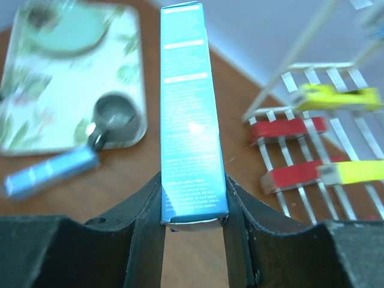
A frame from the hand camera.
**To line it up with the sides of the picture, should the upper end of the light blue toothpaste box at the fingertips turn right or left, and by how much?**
Turn it right by 4°

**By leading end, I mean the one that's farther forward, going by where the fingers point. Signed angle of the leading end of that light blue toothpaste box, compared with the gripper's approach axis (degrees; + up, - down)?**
16

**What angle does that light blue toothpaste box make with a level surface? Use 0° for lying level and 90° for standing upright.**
1°

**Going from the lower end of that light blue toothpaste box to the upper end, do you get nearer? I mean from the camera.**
No

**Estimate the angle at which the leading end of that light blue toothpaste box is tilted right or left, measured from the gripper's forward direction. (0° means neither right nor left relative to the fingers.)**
Left by 5°

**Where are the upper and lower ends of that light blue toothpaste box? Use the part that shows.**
(181,2) and (197,230)

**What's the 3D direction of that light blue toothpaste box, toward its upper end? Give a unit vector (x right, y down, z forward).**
[-0.07, -0.90, 0.43]

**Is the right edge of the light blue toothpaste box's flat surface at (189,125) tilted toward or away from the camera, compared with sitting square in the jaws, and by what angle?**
Toward by 6°

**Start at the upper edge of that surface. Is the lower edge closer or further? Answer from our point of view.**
Closer

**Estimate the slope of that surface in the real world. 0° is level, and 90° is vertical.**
17°

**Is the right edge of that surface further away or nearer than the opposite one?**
Nearer

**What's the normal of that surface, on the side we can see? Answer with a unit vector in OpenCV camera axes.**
[-0.12, -0.42, -0.90]

